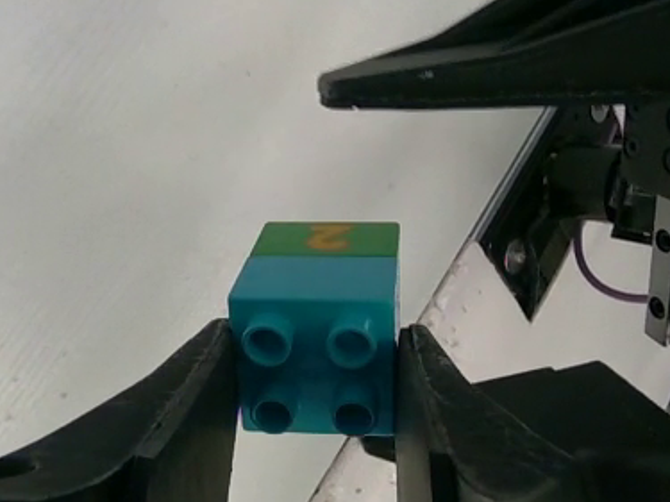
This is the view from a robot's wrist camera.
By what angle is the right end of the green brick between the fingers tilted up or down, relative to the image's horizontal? 1° down.
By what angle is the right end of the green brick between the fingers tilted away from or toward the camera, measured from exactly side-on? 5° toward.
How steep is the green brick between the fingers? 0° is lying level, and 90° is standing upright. 47°.
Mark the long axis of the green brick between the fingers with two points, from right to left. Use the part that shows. (399, 240) and (252, 238)
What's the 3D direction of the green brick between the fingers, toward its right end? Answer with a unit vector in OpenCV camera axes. (1.00, 0.01, -0.08)
